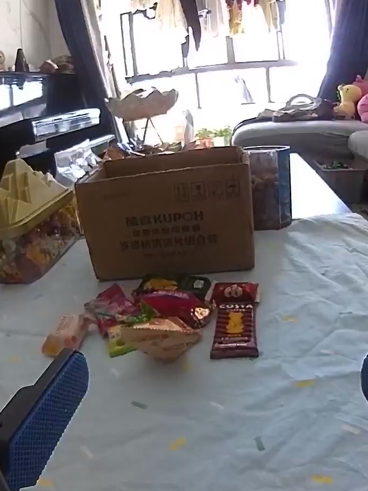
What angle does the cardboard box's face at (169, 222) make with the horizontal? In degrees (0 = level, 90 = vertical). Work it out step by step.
Normal (right, down, forward): [-0.09, 0.45, -0.89]
Up: [-0.14, -0.90, -0.42]
Result: 89°
